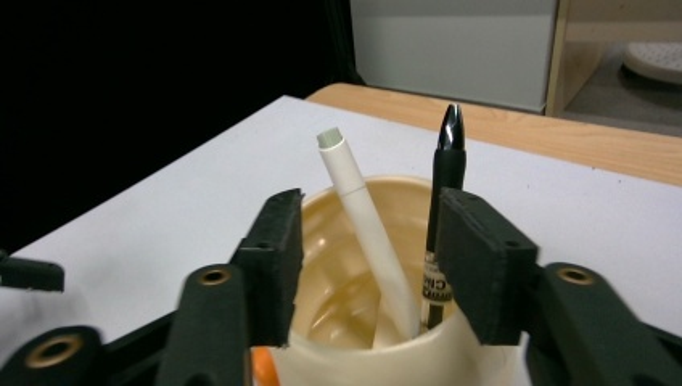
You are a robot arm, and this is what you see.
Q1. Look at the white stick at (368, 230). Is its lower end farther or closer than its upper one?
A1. Farther

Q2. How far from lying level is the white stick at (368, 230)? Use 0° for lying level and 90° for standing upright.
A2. 58°

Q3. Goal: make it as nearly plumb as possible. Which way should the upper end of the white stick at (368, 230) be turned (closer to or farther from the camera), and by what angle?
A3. Turn it 31° closer to the camera

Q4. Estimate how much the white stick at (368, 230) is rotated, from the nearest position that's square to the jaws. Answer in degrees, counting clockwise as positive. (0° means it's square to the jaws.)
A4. -25

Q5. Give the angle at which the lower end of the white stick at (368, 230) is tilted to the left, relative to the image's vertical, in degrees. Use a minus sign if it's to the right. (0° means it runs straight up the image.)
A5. -24

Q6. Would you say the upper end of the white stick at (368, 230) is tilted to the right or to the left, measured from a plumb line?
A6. To the left

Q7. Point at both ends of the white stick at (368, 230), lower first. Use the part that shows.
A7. (415, 336) and (325, 131)

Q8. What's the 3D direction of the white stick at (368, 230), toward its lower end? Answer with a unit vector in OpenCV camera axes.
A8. (0.40, 0.91, 0.09)

